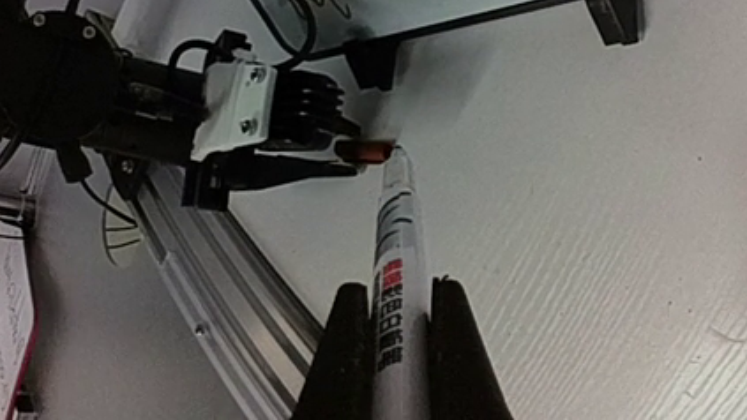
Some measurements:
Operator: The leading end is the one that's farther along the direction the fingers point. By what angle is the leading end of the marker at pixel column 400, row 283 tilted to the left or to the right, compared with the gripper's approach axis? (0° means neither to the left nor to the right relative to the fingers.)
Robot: 1 degree to the left.
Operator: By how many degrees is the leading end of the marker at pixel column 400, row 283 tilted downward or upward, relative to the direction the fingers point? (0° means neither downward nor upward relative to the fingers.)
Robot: 23 degrees downward.
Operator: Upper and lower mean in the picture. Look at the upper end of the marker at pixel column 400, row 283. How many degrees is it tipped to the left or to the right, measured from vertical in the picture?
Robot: 1 degree to the left.
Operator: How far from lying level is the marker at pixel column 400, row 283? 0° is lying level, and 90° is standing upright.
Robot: 43 degrees.
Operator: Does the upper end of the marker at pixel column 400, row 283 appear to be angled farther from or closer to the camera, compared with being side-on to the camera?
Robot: Farther from the camera.
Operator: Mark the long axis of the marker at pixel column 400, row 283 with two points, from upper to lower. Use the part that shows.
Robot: column 399, row 147 and column 403, row 419
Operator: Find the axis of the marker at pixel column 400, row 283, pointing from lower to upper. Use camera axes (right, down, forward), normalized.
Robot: (0.04, -0.40, 0.92)
